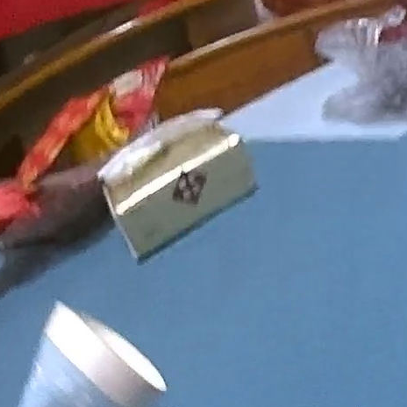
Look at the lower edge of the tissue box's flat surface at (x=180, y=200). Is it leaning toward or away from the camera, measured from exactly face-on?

away

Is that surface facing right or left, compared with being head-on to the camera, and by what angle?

15 deg right

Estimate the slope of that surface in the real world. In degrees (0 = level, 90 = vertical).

85 deg

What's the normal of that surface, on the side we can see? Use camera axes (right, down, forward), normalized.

(0.28, 0.30, -0.91)

